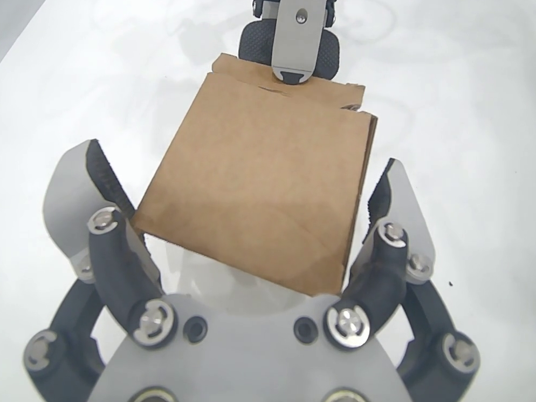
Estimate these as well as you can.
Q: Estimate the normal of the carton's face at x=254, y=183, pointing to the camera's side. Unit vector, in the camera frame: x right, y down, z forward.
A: x=0.16, y=-0.26, z=-0.95
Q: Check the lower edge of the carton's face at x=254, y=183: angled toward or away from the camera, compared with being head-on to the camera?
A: Toward the camera
